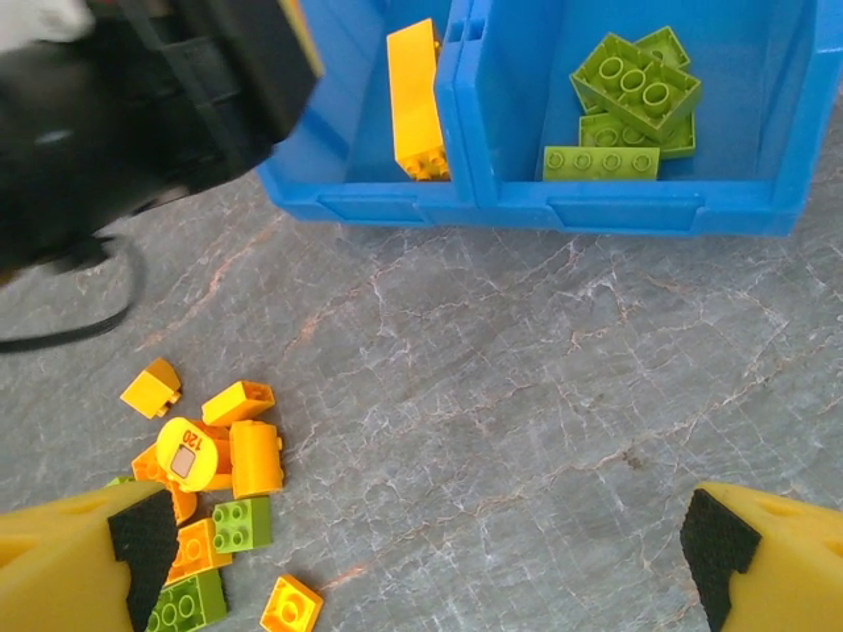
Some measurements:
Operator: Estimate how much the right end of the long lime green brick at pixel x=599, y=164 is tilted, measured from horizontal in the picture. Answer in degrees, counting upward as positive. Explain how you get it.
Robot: Ends: right x=658, y=167; left x=544, y=161
Result: -3
